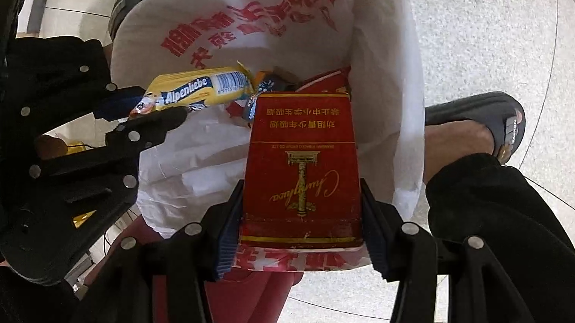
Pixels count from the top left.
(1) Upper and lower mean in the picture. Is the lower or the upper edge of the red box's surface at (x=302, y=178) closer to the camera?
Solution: lower
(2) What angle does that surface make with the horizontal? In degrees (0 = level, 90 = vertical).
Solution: 46 deg
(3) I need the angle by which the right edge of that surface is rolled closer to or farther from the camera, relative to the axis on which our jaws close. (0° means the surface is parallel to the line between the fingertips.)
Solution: 1 deg closer
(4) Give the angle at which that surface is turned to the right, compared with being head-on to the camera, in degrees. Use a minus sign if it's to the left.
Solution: -1
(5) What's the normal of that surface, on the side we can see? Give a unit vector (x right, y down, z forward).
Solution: x=-0.07, y=-0.43, z=-0.90
